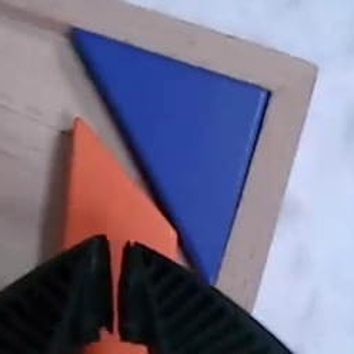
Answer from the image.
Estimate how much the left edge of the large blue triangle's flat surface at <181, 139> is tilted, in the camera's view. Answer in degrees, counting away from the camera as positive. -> -6
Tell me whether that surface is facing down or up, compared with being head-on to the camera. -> Up
